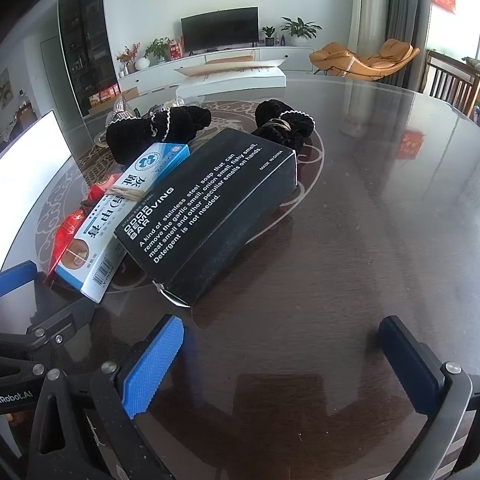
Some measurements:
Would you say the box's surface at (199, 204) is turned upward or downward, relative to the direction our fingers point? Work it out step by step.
Normal (right, down, forward): [-0.20, -0.48, -0.85]
Fingers: [0.16, -0.21, 0.96]
Result: upward
